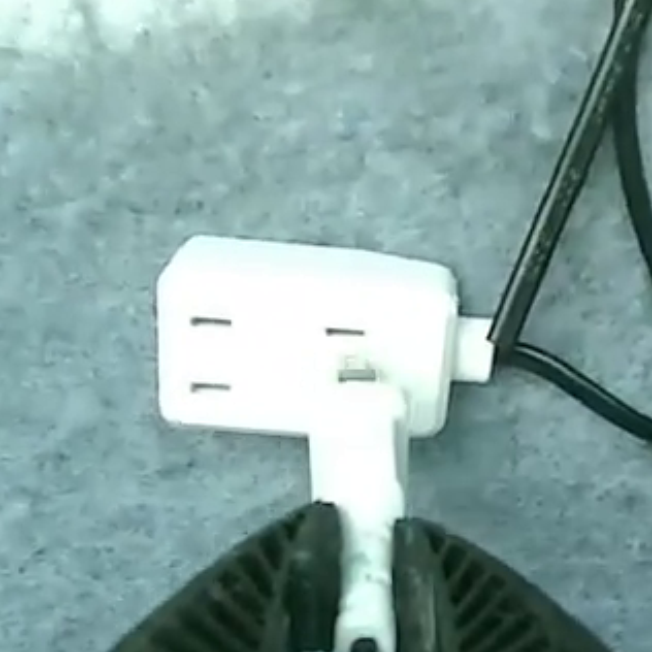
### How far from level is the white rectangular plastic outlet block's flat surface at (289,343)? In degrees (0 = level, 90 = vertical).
1 degree

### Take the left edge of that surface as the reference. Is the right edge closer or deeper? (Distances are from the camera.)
Closer

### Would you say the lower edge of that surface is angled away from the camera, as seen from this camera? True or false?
True

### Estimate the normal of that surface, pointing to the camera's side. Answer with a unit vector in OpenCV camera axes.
[-0.13, 0.34, -0.93]

